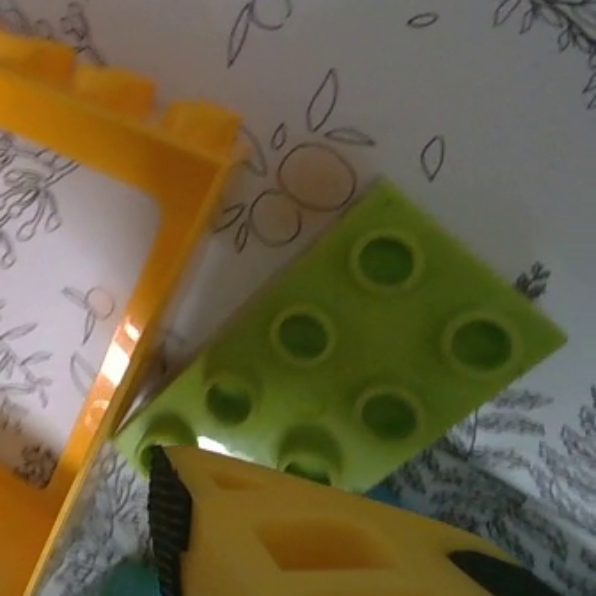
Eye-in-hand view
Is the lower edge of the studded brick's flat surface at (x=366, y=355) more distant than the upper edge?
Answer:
yes
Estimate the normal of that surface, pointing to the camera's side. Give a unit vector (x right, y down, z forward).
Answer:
[-0.07, 0.23, -0.97]
